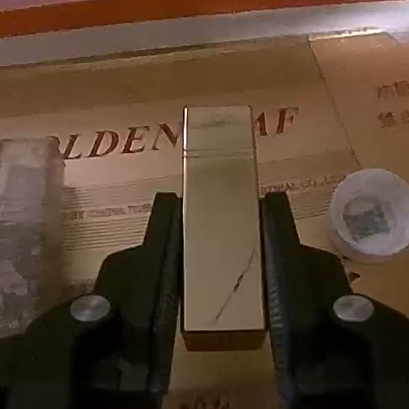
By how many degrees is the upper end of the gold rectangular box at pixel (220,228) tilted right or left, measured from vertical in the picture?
Left by 1 degree.

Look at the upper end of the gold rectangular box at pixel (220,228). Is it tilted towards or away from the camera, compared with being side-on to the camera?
Away from the camera.

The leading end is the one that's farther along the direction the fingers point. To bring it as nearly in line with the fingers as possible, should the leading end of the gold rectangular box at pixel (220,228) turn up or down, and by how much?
Turn it down by 39 degrees.

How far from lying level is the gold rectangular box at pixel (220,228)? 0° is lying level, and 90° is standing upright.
5 degrees.

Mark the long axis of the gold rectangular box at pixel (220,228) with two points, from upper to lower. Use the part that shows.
(219,106) and (221,349)

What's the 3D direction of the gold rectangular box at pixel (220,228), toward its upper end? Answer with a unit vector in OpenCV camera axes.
[0.00, -0.94, 0.35]

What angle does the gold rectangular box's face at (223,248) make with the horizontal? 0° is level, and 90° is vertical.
6 degrees.

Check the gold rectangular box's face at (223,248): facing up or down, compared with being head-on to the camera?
Up.

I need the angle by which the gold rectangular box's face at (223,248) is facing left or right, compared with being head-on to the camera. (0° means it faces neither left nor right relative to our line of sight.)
0 degrees.

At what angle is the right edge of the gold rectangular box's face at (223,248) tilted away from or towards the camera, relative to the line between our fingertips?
Towards the camera by 1 degree.

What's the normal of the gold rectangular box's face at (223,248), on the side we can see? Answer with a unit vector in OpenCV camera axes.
[-0.03, -0.35, -0.94]

